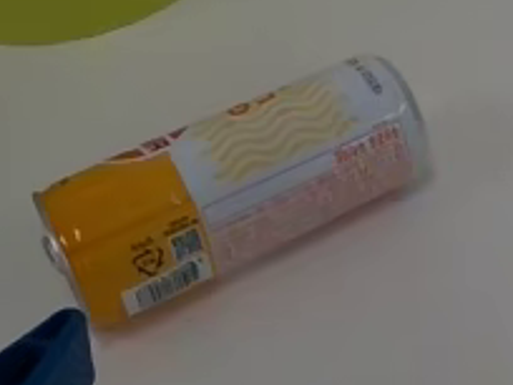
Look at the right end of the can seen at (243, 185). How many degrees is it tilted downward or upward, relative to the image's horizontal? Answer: up by 26°
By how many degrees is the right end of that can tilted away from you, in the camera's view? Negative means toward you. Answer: 11
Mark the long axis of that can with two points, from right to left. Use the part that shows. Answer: (415, 102) and (56, 274)
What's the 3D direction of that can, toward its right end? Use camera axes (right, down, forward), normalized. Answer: (0.88, -0.43, 0.19)
